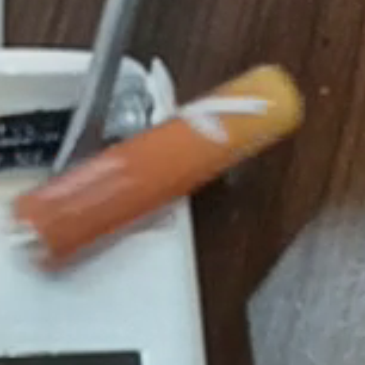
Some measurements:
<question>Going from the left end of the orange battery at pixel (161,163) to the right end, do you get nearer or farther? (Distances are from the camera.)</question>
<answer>farther</answer>
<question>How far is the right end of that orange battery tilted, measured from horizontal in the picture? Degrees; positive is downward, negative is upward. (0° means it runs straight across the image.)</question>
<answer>-29</answer>
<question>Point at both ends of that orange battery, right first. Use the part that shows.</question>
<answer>(296,88) and (26,236)</answer>
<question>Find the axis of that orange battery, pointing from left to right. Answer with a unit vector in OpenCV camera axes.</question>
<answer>[0.81, -0.45, 0.38]</answer>
